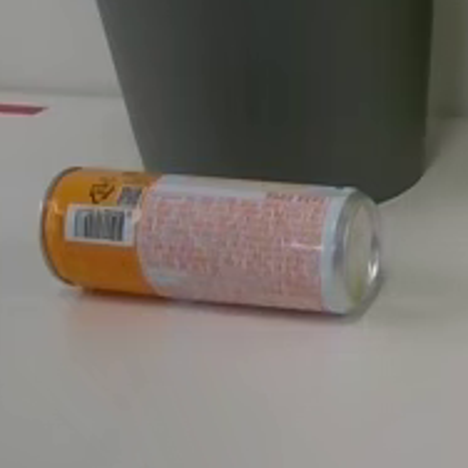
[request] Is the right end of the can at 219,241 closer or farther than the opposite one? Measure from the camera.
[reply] closer
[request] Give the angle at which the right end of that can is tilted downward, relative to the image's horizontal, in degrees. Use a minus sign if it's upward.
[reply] 6
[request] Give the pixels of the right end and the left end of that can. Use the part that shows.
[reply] 381,259 and 40,221
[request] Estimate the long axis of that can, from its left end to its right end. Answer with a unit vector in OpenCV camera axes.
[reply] [0.90, 0.09, -0.43]
